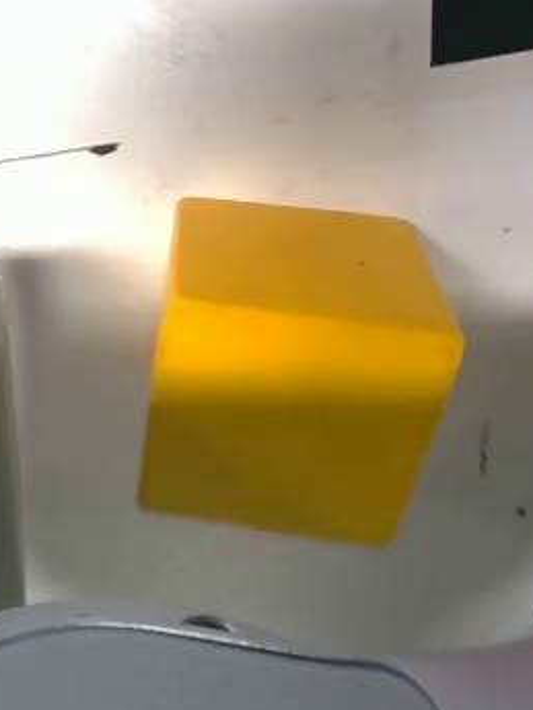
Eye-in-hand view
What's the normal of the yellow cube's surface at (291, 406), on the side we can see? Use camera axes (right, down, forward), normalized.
[0.03, 0.48, -0.88]

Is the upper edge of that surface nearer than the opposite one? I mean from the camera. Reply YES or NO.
YES

